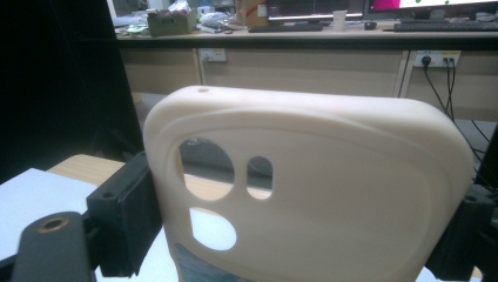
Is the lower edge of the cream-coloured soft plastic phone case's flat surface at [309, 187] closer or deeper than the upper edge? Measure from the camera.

Deeper.

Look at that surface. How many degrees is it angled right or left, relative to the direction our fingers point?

Left by 15°.

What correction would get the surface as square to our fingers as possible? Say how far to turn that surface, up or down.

Turn it up by 4°.

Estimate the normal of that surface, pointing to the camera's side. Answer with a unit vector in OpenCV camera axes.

(-0.25, 0.36, -0.90)

